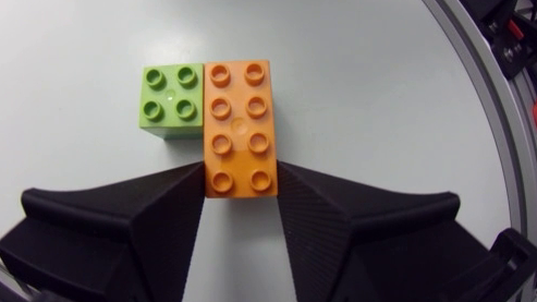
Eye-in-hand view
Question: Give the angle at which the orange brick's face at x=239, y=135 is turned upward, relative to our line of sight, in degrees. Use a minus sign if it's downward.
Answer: 8

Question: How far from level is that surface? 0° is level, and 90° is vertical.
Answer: 5°

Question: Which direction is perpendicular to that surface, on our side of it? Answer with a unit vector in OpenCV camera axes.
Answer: [0.08, -0.08, -0.99]

